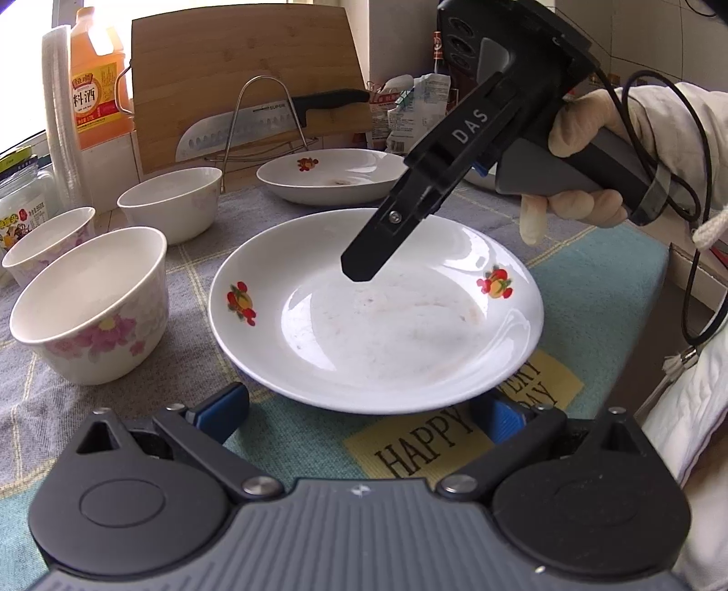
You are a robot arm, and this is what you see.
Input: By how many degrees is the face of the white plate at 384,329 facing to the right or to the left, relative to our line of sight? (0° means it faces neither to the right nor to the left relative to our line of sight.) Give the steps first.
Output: Normal (right, down, forward): x=0.02, y=-0.81, z=-0.58
Result: 5° to the right
